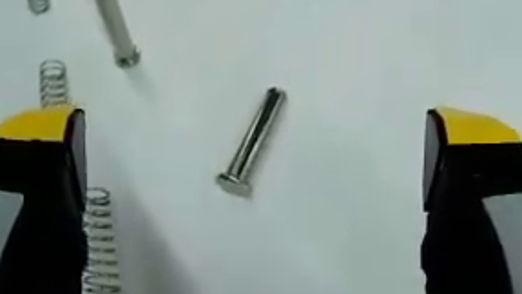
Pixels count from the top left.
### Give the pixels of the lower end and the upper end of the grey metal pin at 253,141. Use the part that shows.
228,193 and 277,88

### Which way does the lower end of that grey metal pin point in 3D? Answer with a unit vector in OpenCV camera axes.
x=-0.37, y=0.86, z=-0.36

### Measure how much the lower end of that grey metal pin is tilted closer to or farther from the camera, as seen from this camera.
22° closer

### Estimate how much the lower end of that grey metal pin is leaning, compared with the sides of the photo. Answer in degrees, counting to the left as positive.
25

